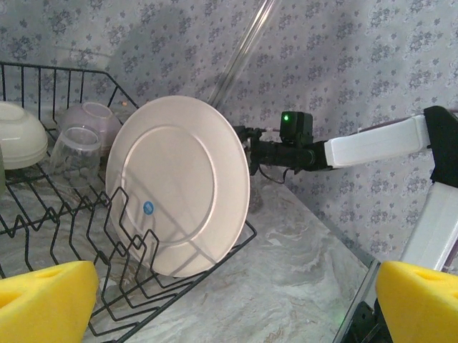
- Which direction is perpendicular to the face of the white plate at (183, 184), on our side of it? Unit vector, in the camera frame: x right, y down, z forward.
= [-0.47, -0.01, -0.89]
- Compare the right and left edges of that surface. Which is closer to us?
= right
